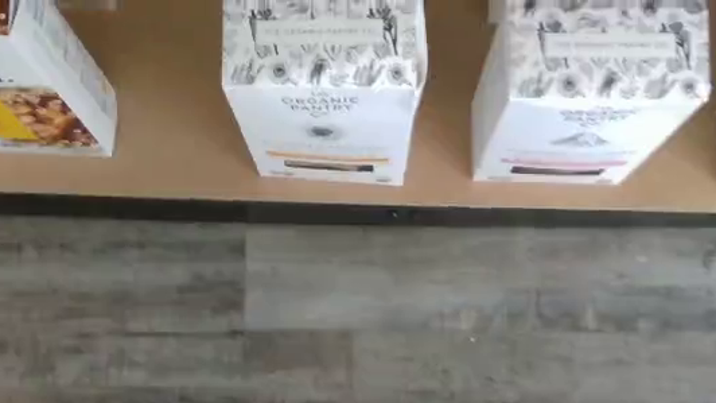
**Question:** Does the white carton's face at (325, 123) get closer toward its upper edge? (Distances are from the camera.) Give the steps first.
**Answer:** Normal (right, down, forward): (-0.03, 0.95, -0.30)
Result: yep

